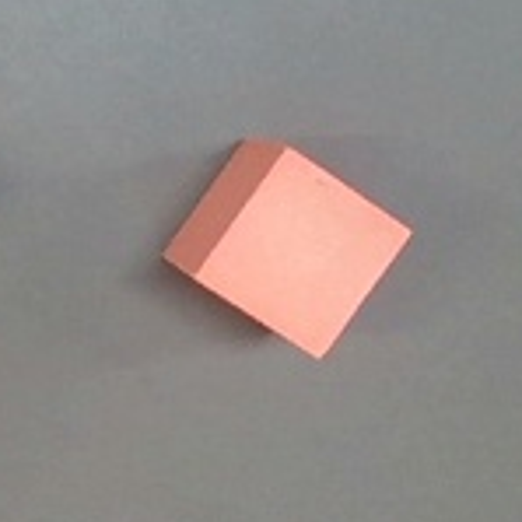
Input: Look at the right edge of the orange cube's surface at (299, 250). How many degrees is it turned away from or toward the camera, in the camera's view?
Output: 19° away
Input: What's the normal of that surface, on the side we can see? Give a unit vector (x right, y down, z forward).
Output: (0.31, 0.14, -0.94)
